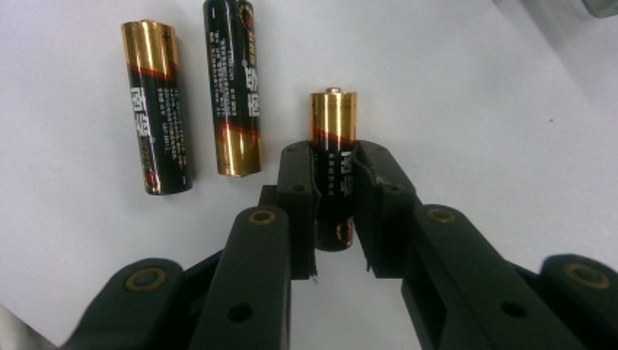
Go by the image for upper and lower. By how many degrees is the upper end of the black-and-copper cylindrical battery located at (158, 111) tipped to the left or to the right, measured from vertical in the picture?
7 degrees left
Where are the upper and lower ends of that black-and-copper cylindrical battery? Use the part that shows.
(147, 20) and (168, 193)
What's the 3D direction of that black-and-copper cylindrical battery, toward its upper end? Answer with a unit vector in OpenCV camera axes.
(-0.03, -0.98, -0.21)
